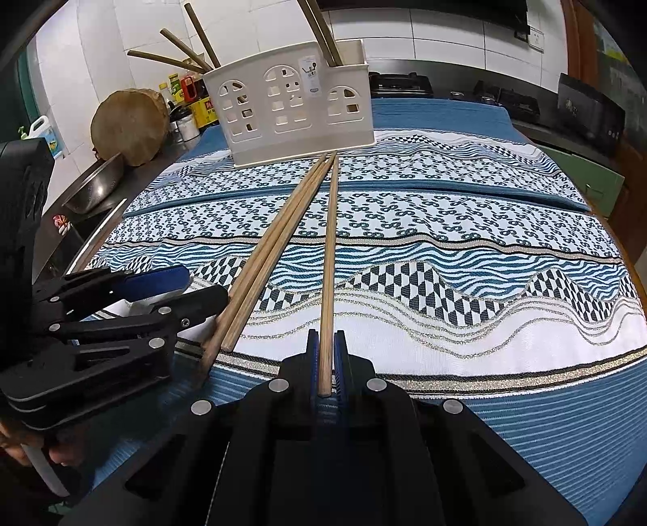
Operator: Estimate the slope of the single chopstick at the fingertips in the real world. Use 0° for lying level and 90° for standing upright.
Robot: 1 deg
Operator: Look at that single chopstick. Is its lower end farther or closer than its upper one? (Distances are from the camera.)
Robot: closer
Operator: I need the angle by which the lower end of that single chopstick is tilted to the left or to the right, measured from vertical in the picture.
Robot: left by 3 deg
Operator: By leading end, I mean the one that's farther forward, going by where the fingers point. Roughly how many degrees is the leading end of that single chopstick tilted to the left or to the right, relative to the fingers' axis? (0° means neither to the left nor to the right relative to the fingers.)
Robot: right by 4 deg
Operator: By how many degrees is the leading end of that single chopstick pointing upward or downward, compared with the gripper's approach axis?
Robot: up by 37 deg
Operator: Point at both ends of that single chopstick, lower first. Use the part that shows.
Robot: (322, 397) and (334, 154)
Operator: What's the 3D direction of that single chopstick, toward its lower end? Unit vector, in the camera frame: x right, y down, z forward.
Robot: (-0.05, 0.75, -0.66)
